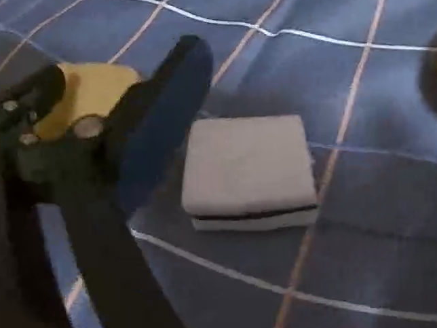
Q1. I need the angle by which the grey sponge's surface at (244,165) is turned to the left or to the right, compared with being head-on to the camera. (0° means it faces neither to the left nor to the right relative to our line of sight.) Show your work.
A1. Normal (right, down, forward): x=-0.18, y=-0.58, z=-0.79
Result: 10° to the left.

